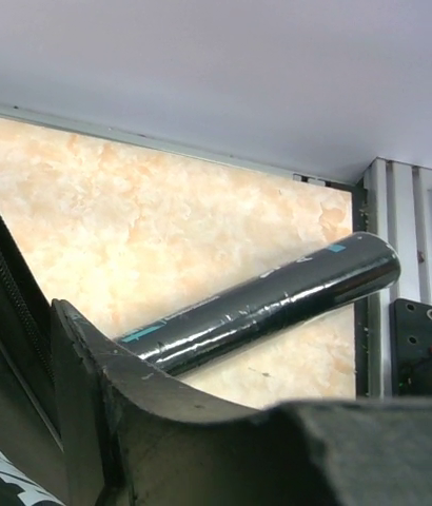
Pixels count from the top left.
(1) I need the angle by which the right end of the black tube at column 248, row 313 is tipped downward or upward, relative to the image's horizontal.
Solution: 23 degrees upward
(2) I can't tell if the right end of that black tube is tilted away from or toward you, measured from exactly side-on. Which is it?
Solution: away from me
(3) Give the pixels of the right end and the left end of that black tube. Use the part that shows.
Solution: column 394, row 251 and column 129, row 364
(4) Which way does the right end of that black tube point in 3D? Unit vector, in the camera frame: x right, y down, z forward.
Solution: x=0.77, y=-0.34, z=0.53
